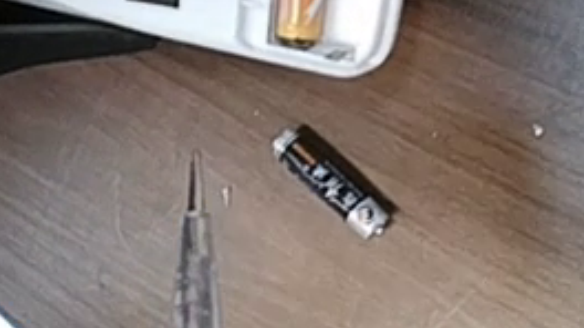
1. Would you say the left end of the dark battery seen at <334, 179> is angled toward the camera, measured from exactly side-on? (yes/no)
No.
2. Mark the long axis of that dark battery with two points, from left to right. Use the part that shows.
<282, 130> and <386, 228>
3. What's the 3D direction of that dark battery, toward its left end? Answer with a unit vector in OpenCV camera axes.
(-0.69, -0.67, 0.27)
